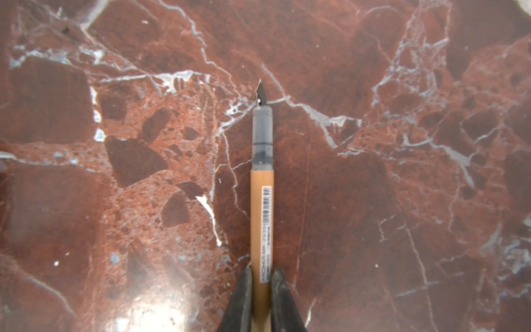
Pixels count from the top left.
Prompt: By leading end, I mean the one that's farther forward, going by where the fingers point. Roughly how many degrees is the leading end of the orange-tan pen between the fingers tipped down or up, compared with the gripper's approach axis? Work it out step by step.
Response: Ends: upper (262,81); lower (261,331)
Axis, lower to upper (right, down, forward): [0.00, -0.99, 0.12]
Fingers: [-0.04, -0.44, 0.89]
Result: up by 57 degrees

